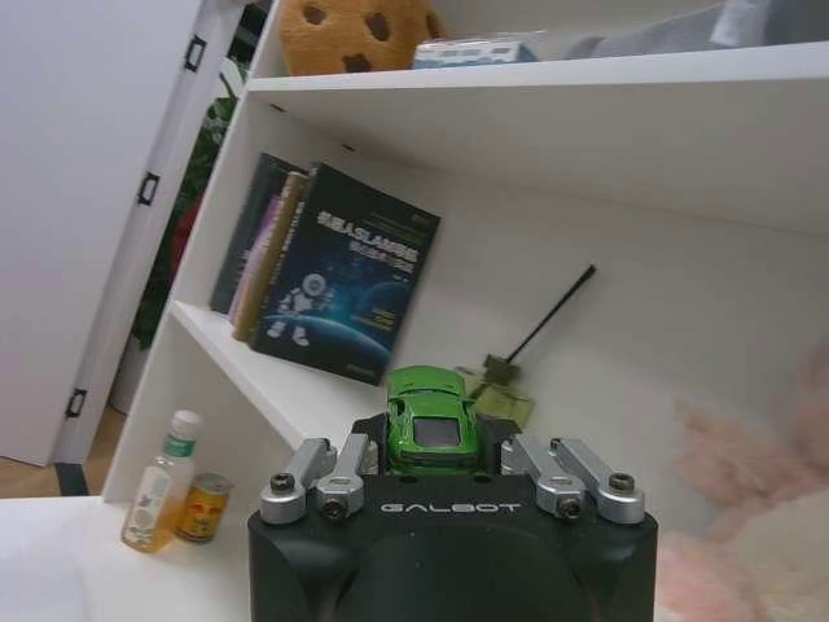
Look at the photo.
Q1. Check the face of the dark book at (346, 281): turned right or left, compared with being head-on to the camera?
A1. Right

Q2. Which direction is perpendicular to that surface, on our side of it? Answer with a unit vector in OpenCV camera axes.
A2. [0.51, 0.14, -0.85]

